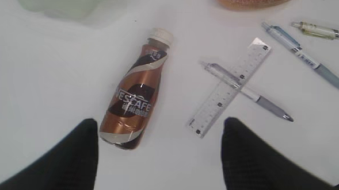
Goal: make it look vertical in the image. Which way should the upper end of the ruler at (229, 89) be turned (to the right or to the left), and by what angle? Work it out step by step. Ends: upper (265, 43); lower (194, 133)
Result: turn it left by 39 deg
